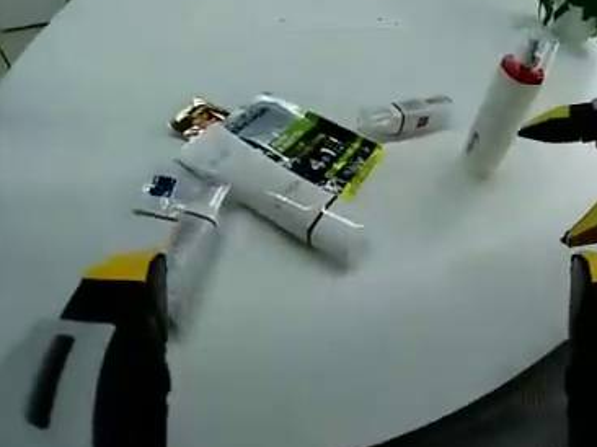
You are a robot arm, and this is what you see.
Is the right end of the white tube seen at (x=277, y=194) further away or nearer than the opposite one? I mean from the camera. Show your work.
Ends: right (x=364, y=251); left (x=194, y=131)
Axis, left to right (right, down, forward): (0.75, 0.52, -0.40)
Result: Nearer
